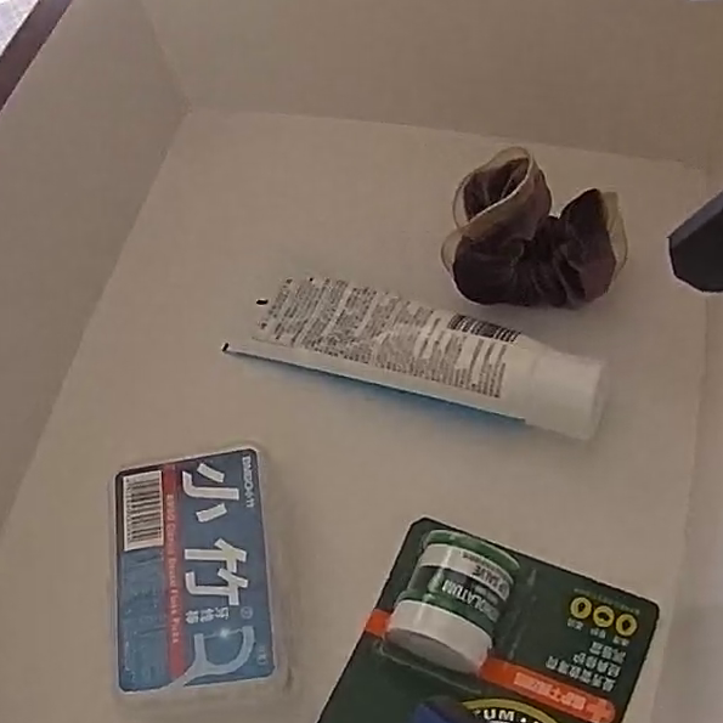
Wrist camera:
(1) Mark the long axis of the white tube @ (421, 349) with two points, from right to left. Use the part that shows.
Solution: (604, 401) and (235, 303)
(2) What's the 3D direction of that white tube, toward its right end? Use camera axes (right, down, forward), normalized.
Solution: [0.85, 0.23, -0.47]
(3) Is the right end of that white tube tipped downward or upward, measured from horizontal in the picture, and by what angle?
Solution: 15° downward
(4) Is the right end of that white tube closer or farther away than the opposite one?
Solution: closer
